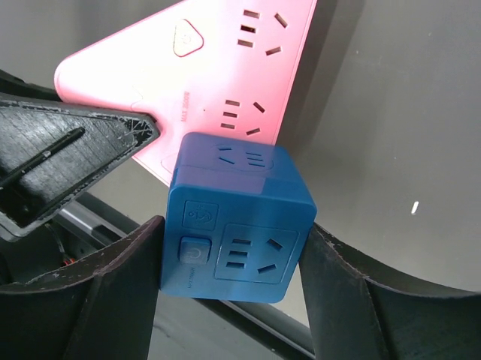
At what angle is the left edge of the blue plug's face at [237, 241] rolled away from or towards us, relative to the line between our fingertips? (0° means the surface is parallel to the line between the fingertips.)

towards by 4 deg

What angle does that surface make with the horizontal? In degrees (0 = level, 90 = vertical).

32 deg

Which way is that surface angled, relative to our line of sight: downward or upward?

down

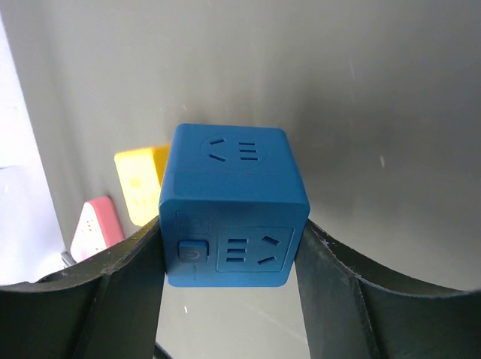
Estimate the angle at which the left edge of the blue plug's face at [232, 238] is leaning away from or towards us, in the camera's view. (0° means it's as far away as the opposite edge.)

towards by 3 deg

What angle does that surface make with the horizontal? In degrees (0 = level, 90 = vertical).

49 deg

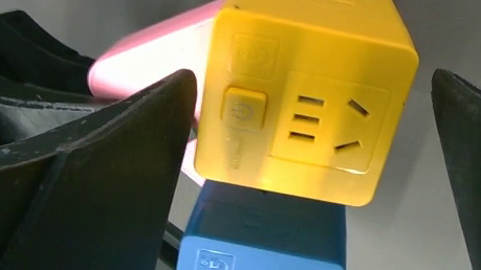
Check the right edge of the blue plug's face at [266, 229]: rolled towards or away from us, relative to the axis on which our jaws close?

away

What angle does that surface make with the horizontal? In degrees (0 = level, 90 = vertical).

83 deg

